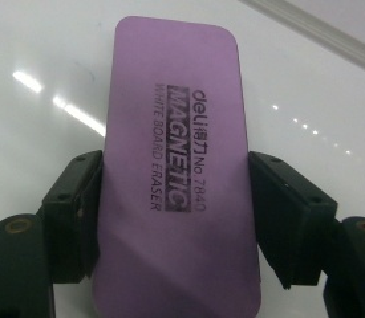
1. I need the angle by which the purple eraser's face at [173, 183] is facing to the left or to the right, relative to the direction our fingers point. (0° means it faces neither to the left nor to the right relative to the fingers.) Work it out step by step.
Normal (right, down, forward): [0.19, -0.28, -0.94]
Fingers: [-0.12, -0.31, 0.94]
Result: to the right by 4 degrees
